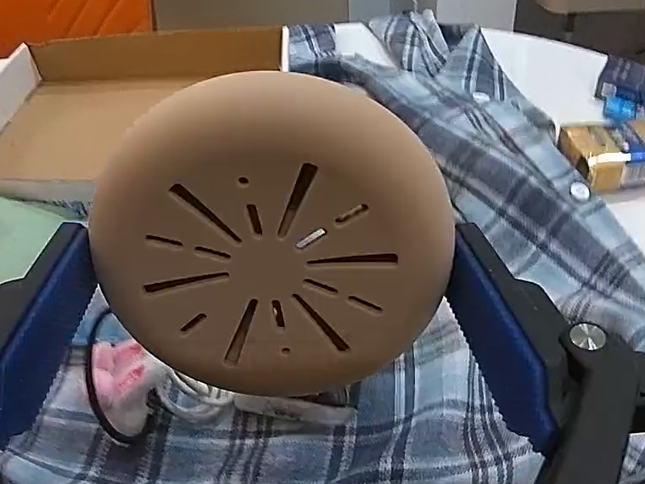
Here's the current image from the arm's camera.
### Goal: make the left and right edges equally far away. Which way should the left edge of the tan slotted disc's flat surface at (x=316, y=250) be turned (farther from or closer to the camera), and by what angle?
turn it 1 deg farther from the camera

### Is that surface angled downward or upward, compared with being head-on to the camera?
down

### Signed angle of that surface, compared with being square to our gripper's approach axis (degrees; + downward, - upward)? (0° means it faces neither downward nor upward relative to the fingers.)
-4

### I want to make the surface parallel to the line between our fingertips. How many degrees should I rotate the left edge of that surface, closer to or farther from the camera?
turn it 5 deg closer to the camera

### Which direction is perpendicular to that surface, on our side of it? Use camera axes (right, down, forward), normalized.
x=0.02, y=0.47, z=-0.88

